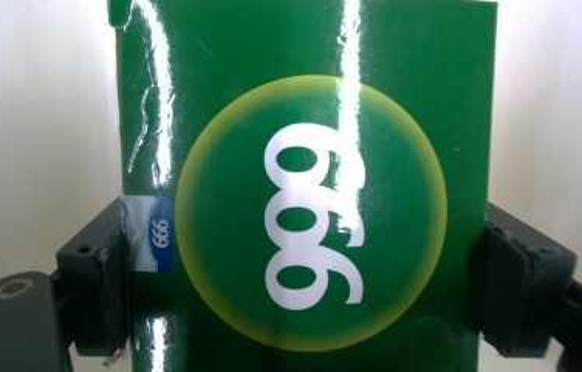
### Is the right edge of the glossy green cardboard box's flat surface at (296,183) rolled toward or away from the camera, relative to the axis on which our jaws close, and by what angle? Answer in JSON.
{"direction": "away", "degrees": 1}

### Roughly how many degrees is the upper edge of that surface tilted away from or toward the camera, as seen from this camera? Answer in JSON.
{"direction": "toward", "degrees": 6}

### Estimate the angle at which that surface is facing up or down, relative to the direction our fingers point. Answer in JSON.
{"direction": "up", "degrees": 12}

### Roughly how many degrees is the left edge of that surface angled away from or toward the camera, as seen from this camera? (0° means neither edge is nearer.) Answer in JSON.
{"direction": "toward", "degrees": 7}

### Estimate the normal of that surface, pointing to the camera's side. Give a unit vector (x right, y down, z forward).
[0.10, 0.11, -0.99]

